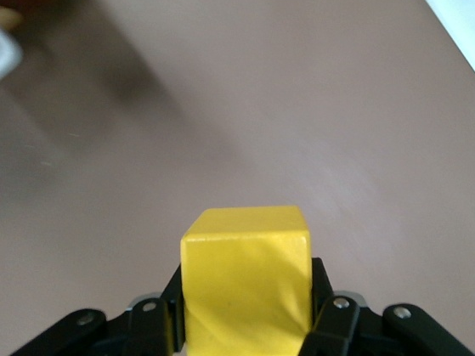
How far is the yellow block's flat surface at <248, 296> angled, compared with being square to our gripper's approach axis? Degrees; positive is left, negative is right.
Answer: 1
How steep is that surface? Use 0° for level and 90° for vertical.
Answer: 9 deg
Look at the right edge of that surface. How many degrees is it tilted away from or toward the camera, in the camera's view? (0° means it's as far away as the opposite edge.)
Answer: toward by 5 deg
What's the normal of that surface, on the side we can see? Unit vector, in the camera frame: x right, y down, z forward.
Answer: (-0.12, 0.04, -0.99)
